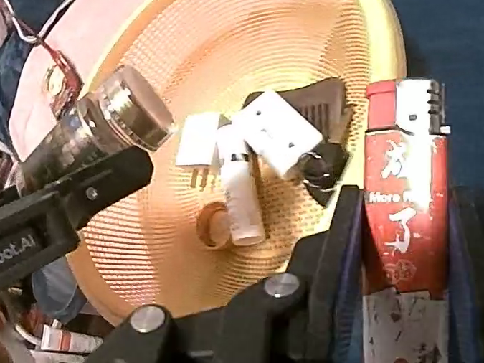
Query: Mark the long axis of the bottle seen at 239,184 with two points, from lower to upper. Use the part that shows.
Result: 251,245 and 229,123
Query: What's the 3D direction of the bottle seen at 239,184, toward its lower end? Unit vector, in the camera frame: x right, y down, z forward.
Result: [0.16, 0.91, -0.39]
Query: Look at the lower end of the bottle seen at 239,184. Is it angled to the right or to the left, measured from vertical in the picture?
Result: to the right
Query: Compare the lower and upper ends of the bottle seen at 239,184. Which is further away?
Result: the upper end
